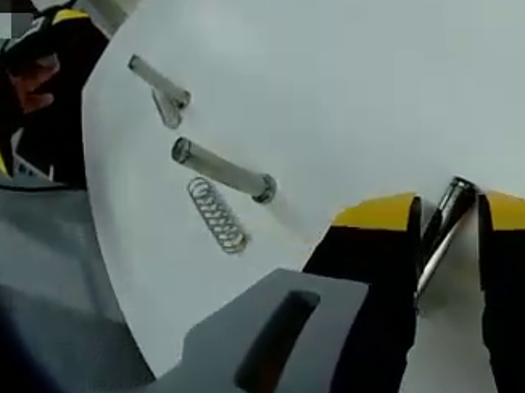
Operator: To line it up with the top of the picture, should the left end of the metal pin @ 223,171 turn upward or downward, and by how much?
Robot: Turn it 25° downward
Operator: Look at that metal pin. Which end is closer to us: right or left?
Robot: The left end
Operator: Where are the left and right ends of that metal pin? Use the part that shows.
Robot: 173,146 and 274,193
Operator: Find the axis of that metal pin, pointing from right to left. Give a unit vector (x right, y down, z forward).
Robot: (-0.69, -0.23, -0.68)
